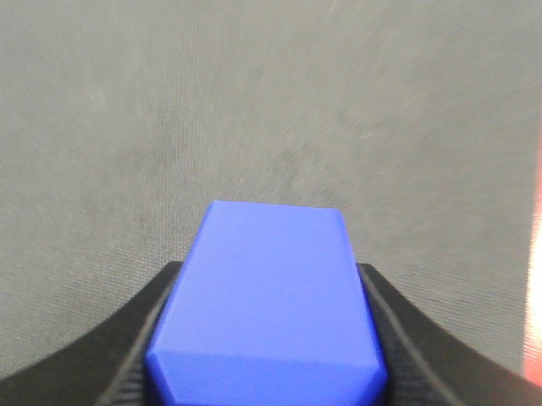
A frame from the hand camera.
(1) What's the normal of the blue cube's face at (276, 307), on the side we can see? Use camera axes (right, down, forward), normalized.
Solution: (0.05, -0.90, -0.44)
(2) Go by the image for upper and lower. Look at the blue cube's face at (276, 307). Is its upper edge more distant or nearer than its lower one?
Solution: More distant.
